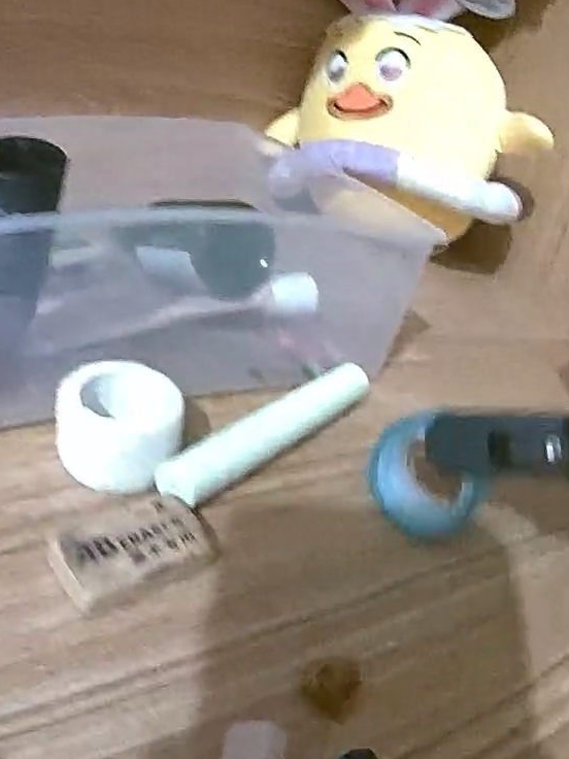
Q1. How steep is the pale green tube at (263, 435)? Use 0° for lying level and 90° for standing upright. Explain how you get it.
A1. Ends: right (365, 375); left (160, 496)
Axis, left to right (right, down, forward): (0.58, -0.30, 0.76)
Up: (0.25, -0.82, -0.51)
Result: 0°

